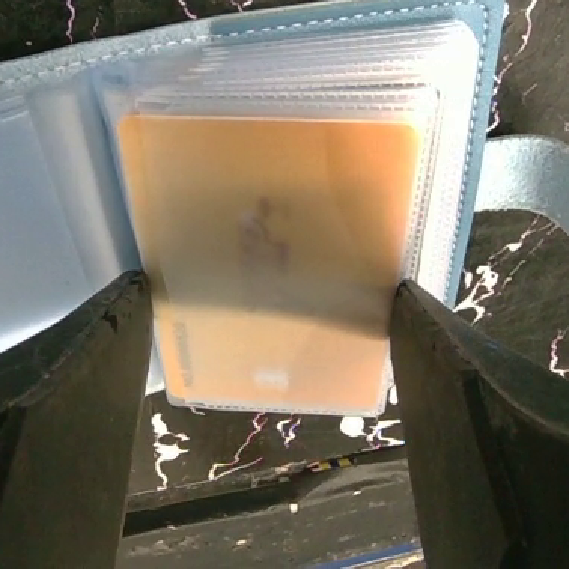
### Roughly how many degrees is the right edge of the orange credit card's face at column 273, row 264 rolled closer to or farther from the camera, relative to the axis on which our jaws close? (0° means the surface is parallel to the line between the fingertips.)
1 degree closer.

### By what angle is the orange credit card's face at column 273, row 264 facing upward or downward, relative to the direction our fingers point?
11 degrees up.

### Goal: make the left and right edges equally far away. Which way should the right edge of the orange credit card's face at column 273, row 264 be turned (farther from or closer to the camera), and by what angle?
Turn it 2 degrees farther from the camera.

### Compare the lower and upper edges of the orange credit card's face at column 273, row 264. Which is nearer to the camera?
Upper.

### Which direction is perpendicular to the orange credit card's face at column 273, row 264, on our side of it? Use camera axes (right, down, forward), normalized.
x=-0.01, y=0.71, z=-0.70

